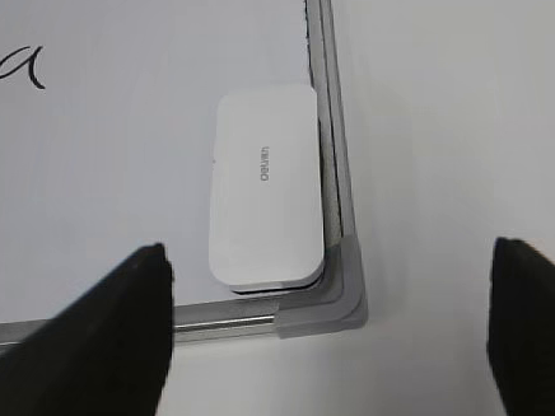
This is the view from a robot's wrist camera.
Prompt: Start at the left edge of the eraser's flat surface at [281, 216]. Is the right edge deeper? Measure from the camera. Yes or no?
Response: no

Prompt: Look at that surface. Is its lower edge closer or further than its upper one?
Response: closer

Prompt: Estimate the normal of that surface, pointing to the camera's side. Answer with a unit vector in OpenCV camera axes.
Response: (-0.18, -0.54, -0.82)

